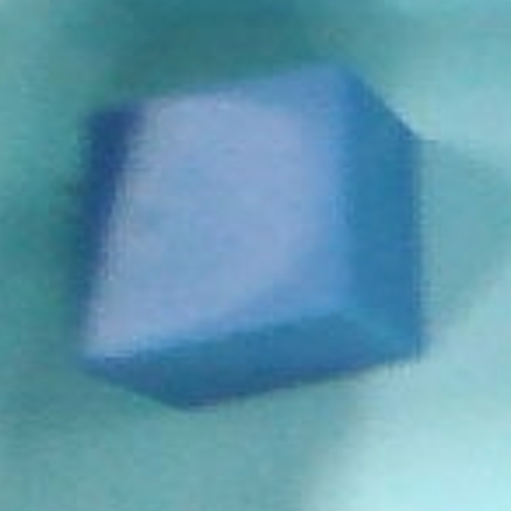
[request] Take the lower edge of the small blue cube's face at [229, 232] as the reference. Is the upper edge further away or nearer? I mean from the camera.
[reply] further away
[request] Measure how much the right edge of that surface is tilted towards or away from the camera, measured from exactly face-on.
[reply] towards the camera by 23°
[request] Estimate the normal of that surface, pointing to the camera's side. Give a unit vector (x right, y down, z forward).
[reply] x=-0.37, y=-0.27, z=-0.89
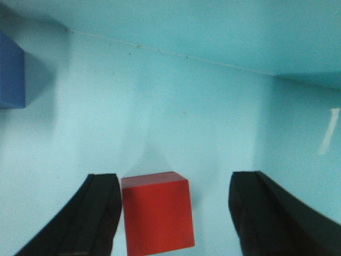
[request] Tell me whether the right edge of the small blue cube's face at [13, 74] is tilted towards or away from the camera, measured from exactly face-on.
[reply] away from the camera
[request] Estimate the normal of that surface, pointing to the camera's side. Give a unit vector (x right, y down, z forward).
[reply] x=0.97, y=-0.03, z=0.25
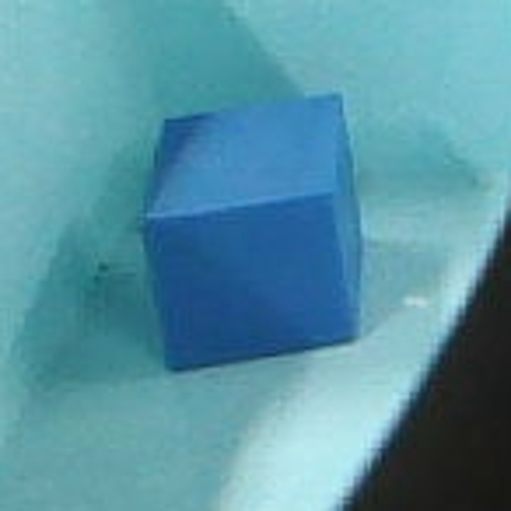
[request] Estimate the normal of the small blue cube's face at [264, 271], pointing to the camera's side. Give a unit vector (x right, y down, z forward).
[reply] x=-0.02, y=0.59, z=-0.81
